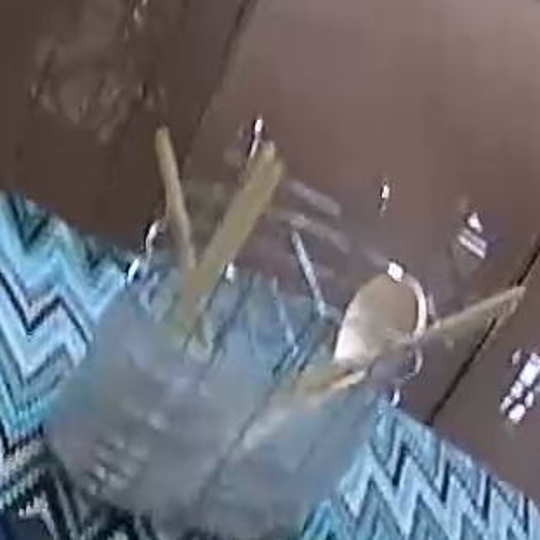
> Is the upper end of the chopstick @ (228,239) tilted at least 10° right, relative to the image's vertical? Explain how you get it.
Ends: upper (281,151); lower (172,326)
Result: yes
